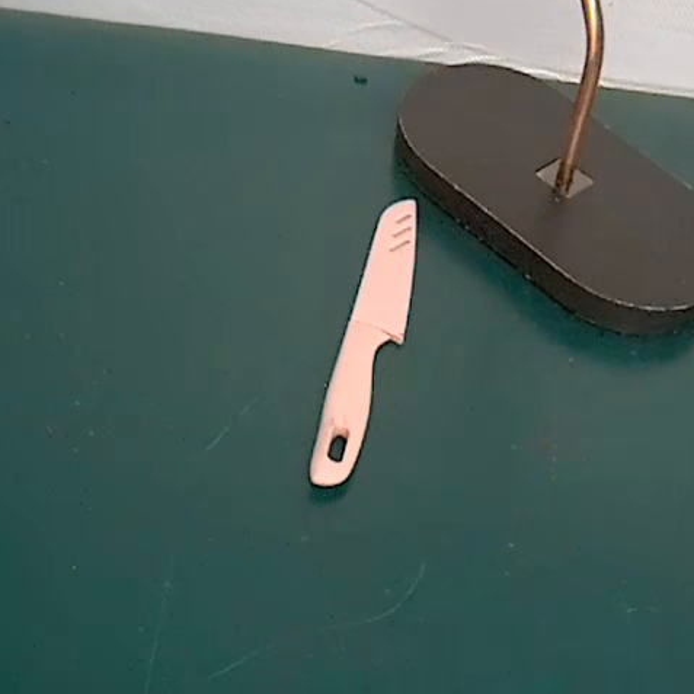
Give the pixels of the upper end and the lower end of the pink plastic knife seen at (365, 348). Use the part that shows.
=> (411, 200) and (321, 487)
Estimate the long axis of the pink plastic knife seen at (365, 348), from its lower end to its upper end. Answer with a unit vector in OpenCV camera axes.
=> (0.25, -0.66, 0.71)
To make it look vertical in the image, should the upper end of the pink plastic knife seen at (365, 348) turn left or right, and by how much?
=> turn it left by 17°
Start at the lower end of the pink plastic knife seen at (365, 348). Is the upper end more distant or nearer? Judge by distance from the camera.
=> more distant
